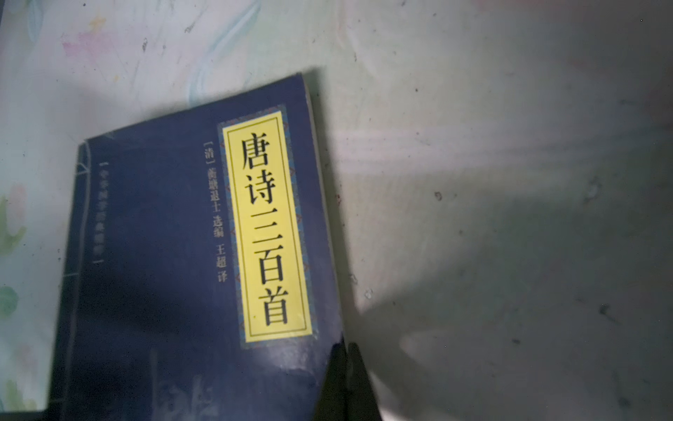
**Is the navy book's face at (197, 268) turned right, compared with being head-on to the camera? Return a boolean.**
False

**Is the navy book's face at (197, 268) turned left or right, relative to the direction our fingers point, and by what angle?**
Left by 17 degrees.

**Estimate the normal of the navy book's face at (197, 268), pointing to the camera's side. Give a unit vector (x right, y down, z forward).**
[-0.25, -0.15, -0.96]

